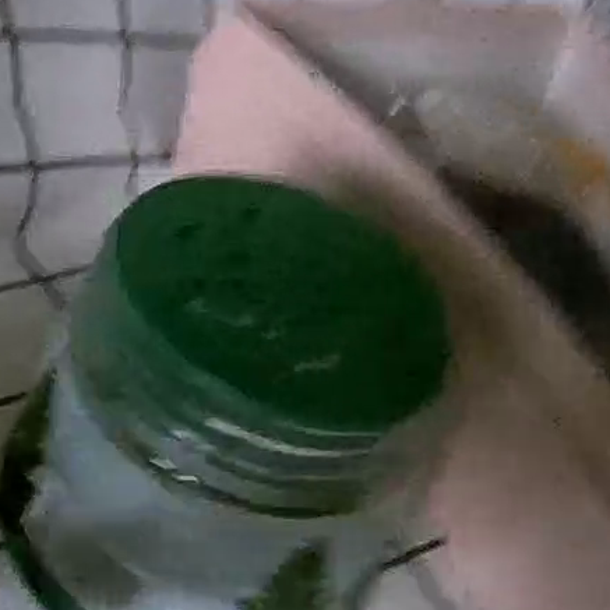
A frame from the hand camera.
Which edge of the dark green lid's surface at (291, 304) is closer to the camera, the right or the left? Left
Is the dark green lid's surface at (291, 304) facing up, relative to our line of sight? Yes
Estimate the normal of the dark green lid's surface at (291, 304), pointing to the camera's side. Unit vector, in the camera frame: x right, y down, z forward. [0.35, -0.71, -0.61]
